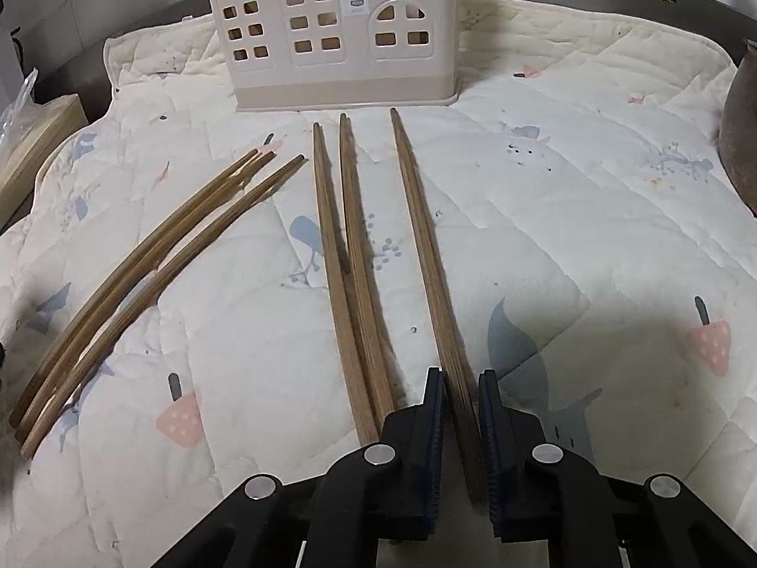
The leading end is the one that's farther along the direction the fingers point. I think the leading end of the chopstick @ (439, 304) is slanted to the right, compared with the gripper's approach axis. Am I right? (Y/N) N
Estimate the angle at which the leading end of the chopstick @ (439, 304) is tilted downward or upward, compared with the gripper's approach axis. upward by 37 degrees
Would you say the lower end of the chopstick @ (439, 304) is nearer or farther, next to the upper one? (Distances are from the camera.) nearer
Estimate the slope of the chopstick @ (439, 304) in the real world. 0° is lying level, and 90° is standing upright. 0 degrees
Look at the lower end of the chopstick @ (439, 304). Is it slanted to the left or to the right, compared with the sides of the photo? to the right
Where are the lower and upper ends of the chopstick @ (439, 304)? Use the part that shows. (486, 499) and (396, 107)
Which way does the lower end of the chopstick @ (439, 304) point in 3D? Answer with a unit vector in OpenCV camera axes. [0.08, 0.76, -0.64]
